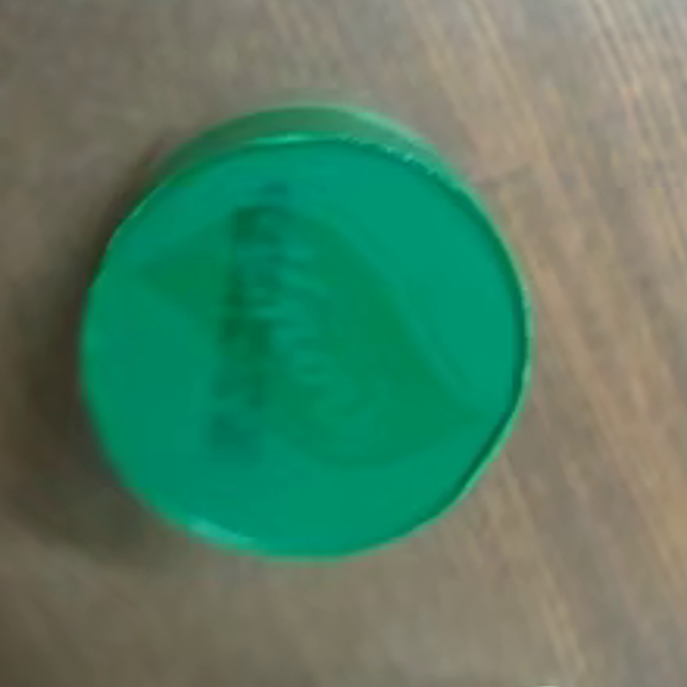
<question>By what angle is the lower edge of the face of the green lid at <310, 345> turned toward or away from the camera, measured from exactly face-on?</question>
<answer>19° away</answer>
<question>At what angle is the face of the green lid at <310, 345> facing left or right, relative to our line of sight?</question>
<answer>3° right</answer>
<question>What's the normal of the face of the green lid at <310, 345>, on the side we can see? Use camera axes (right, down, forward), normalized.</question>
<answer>(0.08, 0.33, -0.94)</answer>
